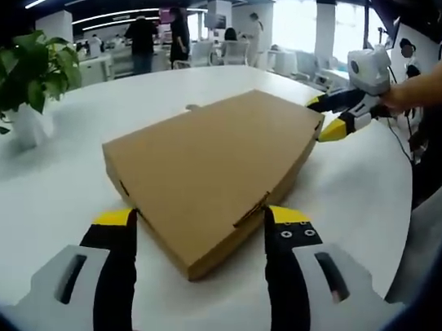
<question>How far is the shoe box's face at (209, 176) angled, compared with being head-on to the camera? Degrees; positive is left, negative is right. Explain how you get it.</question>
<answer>Normal (right, down, forward): (0.12, -0.71, -0.69)
Result: -6</answer>
